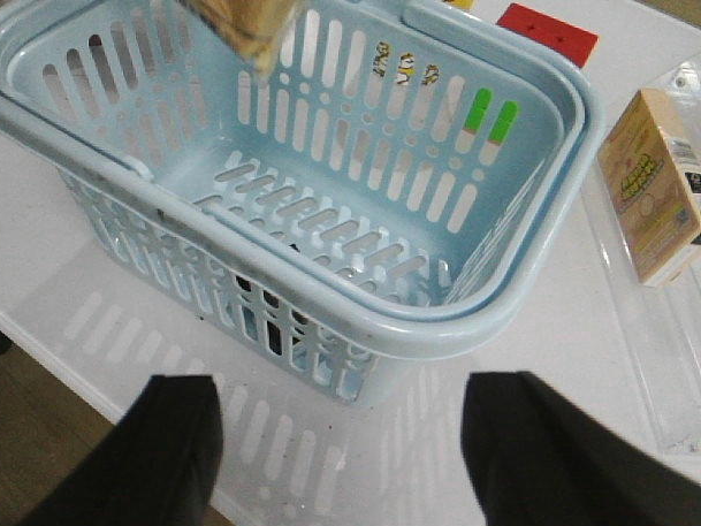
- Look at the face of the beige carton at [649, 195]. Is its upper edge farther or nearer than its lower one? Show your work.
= Normal (right, down, forward): [-0.99, -0.07, -0.12]
Result: farther
